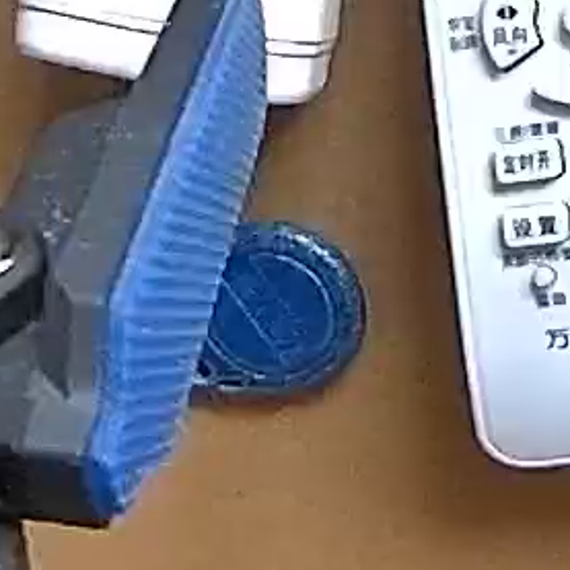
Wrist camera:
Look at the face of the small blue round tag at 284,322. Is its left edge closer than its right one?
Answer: no
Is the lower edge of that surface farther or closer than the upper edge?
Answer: farther
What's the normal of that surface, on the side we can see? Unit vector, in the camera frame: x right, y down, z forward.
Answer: (-0.18, 0.26, -0.95)
